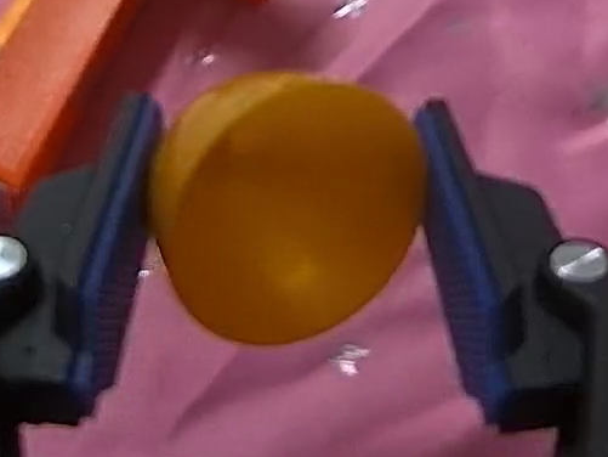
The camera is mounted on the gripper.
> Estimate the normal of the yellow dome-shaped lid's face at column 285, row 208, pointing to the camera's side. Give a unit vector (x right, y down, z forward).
x=0.34, y=0.28, z=-0.90
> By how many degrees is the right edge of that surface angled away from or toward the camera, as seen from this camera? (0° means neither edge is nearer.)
19 degrees away.
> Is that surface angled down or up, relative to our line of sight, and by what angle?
16 degrees down.
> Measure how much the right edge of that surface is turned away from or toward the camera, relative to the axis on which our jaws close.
18 degrees away.
